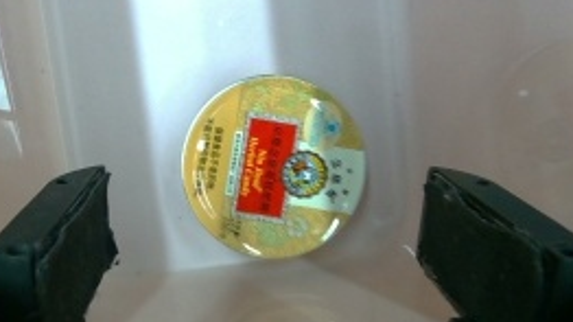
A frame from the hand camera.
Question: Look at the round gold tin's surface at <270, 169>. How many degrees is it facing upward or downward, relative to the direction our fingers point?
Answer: 13° up

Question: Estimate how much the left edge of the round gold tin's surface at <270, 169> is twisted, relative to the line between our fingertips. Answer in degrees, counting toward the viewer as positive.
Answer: 1

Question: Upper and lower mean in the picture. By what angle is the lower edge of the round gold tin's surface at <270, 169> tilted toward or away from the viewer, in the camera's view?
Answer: 6° away

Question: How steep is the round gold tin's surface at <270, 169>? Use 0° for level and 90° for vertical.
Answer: 2°

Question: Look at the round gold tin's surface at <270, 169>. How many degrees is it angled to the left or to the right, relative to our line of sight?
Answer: 7° right

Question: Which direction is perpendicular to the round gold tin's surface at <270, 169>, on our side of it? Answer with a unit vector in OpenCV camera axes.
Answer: x=0.15, y=0.08, z=-0.98

